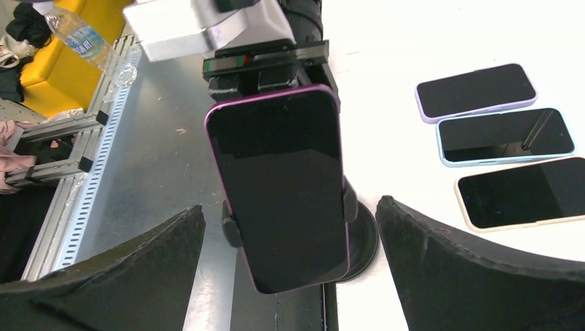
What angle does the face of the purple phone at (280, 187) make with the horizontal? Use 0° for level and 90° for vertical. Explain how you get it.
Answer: Normal (right, down, forward): x=0.02, y=0.40, z=-0.91
Up: x=-0.30, y=-0.45, z=-0.84
Result: 54°
